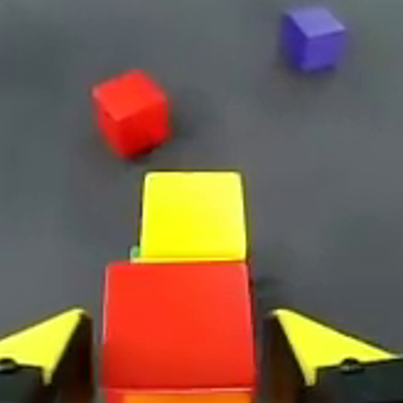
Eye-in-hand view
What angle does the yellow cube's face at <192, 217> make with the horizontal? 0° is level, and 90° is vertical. 1°.
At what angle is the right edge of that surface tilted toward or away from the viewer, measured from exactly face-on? 1° toward.
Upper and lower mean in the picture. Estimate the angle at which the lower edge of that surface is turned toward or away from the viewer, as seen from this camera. 33° toward.
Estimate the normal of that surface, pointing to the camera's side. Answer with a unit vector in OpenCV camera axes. x=0.00, y=-0.57, z=-0.82
